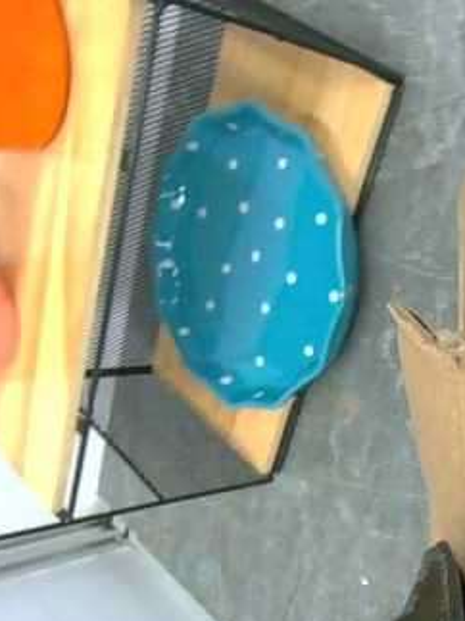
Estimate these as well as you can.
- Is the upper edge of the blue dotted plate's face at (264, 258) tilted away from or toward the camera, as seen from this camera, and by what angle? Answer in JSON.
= {"direction": "none", "degrees": 0}
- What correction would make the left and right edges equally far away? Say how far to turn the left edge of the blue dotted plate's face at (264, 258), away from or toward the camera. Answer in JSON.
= {"turn": "toward", "degrees": 50}
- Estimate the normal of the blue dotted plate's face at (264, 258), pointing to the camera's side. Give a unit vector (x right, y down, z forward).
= x=-0.79, y=0.05, z=-0.61
